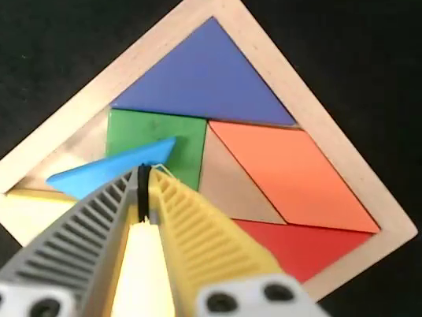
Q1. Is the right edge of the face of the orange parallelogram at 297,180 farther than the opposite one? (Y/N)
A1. Y

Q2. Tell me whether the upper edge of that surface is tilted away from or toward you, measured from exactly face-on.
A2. Toward me.

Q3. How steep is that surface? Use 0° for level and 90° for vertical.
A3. 1°.

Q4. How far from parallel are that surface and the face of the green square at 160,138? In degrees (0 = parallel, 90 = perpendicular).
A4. 2°.

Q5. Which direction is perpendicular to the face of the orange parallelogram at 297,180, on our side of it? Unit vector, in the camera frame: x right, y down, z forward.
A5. x=0.07, y=0.32, z=-0.94

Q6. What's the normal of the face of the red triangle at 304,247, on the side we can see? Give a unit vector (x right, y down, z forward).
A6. x=0.07, y=0.30, z=-0.95

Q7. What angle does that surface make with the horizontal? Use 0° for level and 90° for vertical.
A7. 2°.

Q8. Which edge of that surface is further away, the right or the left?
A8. The right edge.

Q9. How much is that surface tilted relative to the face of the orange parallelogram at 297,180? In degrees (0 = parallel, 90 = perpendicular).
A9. 1°.

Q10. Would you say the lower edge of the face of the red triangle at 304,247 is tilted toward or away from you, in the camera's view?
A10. Away from me.

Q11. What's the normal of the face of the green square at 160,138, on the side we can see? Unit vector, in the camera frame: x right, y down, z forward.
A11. x=0.10, y=0.31, z=-0.94

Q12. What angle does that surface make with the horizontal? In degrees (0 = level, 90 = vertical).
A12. 1°.

